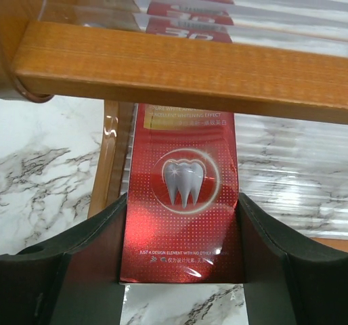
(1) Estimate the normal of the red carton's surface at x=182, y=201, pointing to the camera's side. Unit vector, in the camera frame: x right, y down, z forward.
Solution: x=0.01, y=-0.40, z=-0.92
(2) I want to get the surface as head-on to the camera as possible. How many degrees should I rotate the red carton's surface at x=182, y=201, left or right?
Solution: turn it left by 2°
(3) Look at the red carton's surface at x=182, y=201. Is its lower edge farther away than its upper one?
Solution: no
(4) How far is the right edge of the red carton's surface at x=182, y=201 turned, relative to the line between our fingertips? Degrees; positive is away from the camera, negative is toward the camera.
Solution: 6
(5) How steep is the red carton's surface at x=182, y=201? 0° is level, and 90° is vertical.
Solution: 3°
